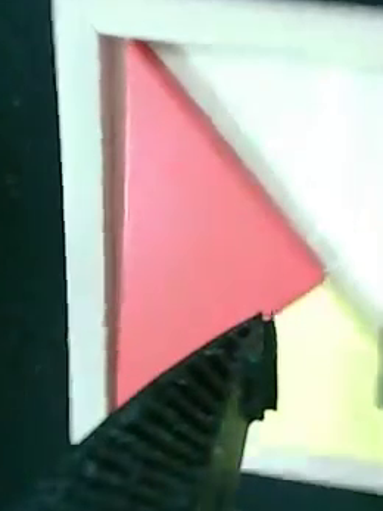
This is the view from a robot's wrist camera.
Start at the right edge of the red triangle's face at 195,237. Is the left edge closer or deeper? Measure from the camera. deeper
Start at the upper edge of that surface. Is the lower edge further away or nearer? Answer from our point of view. further away
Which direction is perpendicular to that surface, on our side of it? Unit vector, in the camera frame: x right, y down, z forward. [-0.22, 0.39, -0.89]
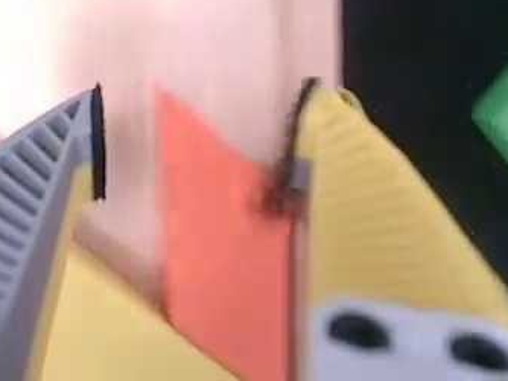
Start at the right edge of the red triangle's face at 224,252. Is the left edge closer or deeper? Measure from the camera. closer
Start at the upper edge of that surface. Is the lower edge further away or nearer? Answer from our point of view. further away
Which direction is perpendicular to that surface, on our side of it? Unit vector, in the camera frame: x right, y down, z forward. [0.38, 0.30, -0.87]
